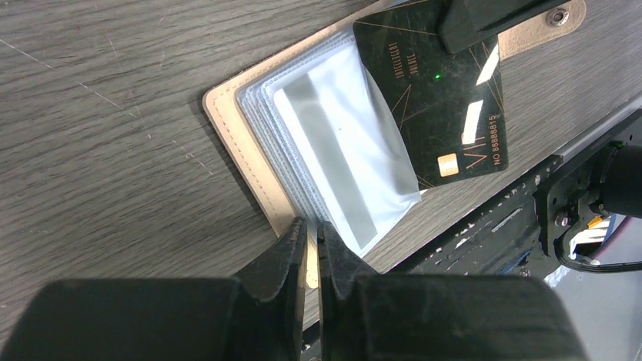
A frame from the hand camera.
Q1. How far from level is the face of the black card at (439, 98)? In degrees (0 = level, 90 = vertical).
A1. 42°

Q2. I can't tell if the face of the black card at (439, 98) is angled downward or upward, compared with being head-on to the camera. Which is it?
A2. down

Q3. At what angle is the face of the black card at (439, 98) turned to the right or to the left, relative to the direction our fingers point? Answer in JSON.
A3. {"direction": "left", "degrees": 9}

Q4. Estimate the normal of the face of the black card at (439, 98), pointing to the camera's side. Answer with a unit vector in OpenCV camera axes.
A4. x=-0.13, y=0.46, z=-0.88

